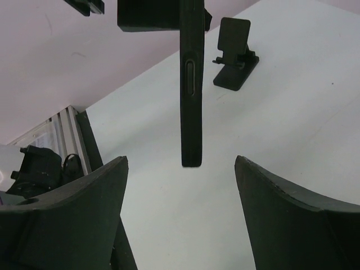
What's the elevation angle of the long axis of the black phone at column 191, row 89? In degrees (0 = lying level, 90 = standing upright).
40 deg
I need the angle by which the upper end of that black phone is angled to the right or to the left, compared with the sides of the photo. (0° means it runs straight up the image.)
1 deg right
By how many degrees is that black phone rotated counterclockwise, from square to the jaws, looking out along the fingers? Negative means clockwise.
-1
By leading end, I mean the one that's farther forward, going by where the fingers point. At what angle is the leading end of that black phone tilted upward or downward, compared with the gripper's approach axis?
48 deg up
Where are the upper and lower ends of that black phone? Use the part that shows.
column 192, row 0 and column 190, row 166
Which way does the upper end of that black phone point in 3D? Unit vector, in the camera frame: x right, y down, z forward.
[0.00, -0.99, -0.14]
